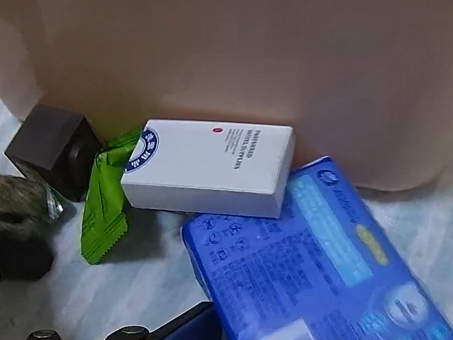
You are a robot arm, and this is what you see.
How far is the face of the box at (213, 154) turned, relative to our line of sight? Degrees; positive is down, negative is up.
-40
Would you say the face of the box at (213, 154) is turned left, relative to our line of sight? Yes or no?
yes
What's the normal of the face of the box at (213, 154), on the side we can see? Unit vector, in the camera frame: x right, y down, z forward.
x=-0.24, y=-0.59, z=-0.77
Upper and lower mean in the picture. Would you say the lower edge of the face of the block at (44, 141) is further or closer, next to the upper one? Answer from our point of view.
closer
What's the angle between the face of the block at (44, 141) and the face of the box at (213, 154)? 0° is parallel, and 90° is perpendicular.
7°
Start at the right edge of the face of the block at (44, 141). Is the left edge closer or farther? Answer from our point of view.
farther
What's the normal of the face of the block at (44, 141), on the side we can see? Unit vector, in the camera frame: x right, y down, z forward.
x=-0.15, y=-0.54, z=-0.83
